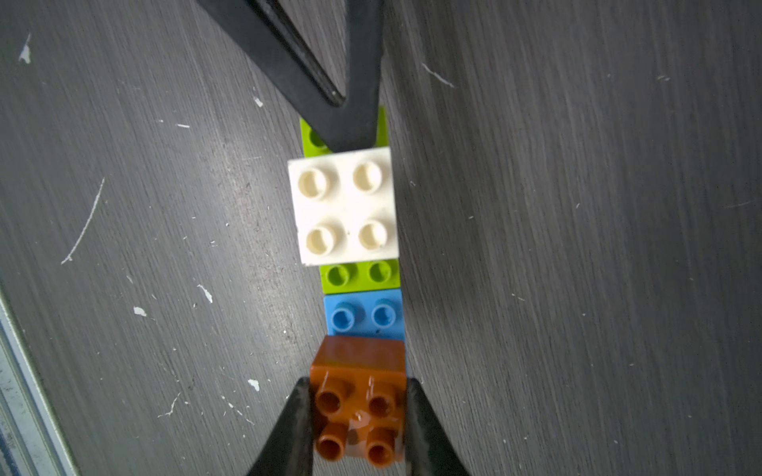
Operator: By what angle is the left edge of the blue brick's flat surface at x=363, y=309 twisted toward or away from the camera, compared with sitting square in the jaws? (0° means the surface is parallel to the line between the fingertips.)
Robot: 3° away
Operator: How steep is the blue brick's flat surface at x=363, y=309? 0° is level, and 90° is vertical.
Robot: 5°
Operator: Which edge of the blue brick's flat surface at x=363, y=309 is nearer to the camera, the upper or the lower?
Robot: upper
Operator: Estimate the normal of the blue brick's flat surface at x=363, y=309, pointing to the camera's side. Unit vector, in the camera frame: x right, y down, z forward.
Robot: (-0.03, 0.21, -0.98)
